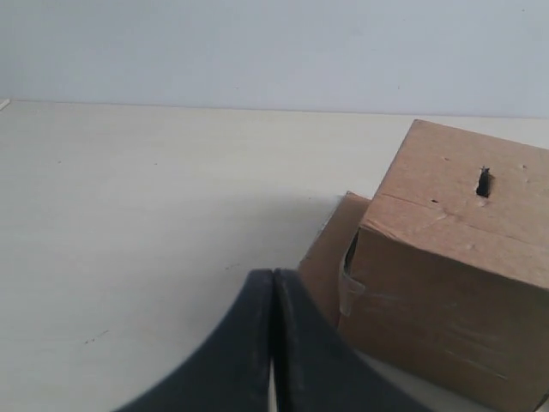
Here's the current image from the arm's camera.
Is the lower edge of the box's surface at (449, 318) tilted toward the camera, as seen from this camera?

No

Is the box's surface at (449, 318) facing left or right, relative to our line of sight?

Left

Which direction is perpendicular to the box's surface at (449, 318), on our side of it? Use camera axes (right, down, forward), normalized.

[-0.41, 0.52, -0.75]

